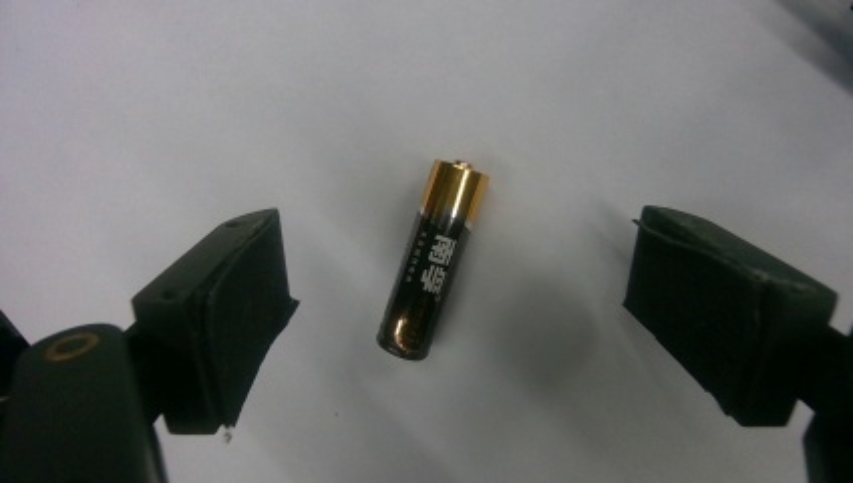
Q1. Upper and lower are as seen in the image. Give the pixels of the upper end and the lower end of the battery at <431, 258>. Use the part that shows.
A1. <465, 162> and <397, 356>

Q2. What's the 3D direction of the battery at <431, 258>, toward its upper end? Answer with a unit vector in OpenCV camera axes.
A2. [0.33, -0.94, -0.10]

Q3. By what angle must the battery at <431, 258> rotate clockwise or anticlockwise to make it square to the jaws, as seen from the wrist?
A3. Turn it anticlockwise by 19 deg.

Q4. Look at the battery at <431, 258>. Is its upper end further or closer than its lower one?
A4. Closer.

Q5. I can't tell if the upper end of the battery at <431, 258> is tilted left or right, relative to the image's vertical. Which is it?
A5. Right.

